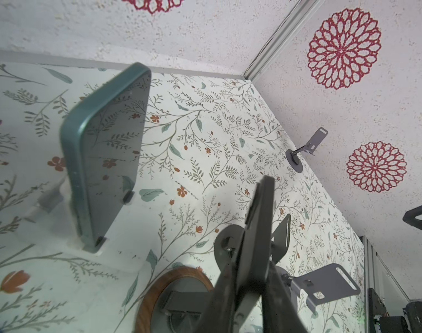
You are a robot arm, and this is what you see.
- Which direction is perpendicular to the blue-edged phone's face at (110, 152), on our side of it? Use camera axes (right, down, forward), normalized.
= [0.92, 0.38, 0.11]
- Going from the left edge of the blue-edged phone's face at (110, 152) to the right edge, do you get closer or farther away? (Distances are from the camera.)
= farther away
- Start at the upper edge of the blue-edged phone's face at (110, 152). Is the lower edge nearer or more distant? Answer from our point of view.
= more distant
